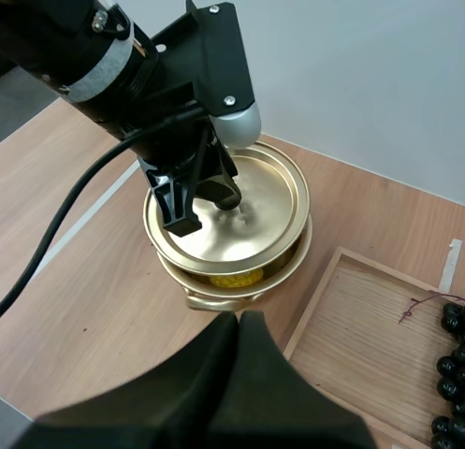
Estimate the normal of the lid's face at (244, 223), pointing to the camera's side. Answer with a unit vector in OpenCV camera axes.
(-0.11, -0.58, -0.81)
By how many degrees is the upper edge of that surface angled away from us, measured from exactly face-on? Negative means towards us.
36
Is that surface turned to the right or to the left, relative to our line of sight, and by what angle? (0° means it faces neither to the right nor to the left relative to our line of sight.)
Left by 6 degrees
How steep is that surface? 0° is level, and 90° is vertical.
1 degree
